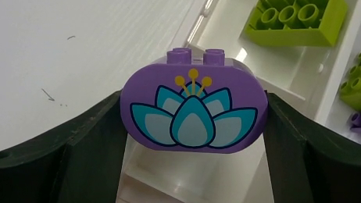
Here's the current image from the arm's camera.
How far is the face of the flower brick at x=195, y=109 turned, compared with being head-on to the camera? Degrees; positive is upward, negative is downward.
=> -19
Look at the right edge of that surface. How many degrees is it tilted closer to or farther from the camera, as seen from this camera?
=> Closer to the camera by 4 degrees.
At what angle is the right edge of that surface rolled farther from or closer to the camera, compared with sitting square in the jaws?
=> Closer to the camera by 2 degrees.
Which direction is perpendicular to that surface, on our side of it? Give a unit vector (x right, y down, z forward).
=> (-0.12, 0.30, -0.95)
